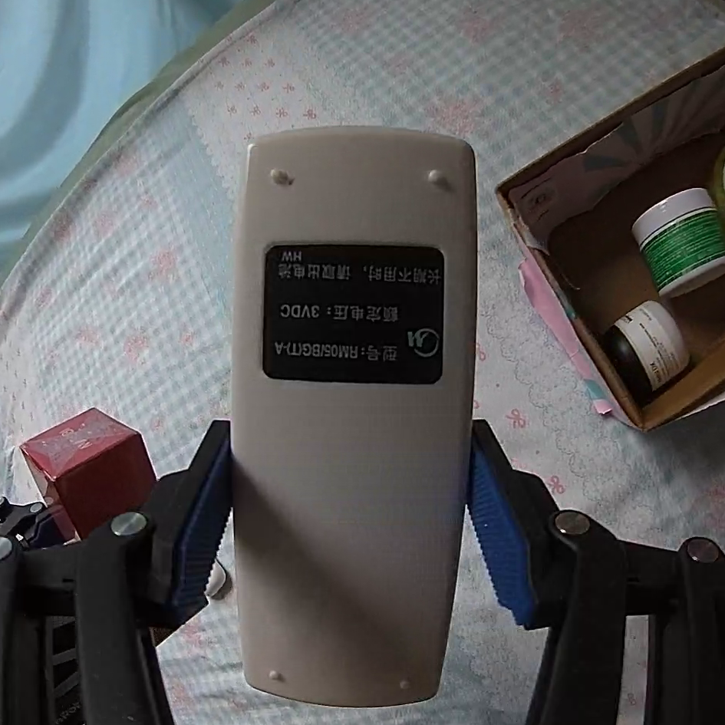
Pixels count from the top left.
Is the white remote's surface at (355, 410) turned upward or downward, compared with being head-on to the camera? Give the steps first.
Normal (right, down, forward): [-0.02, 0.10, -1.00]
Result: Down

